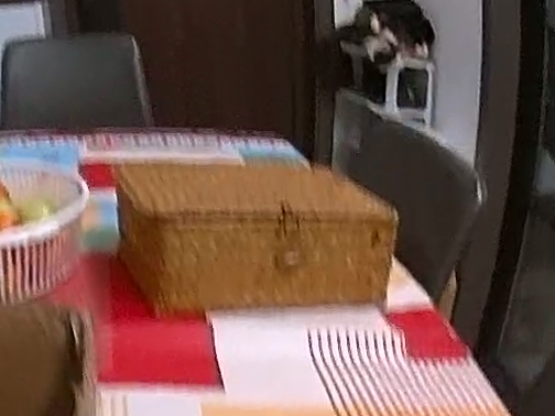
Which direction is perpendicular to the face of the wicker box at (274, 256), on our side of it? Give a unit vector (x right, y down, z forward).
[0.40, 0.28, -0.87]
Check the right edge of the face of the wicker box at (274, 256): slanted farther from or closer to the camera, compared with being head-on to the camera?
Farther
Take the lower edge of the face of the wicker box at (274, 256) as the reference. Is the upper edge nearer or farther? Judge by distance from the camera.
Nearer
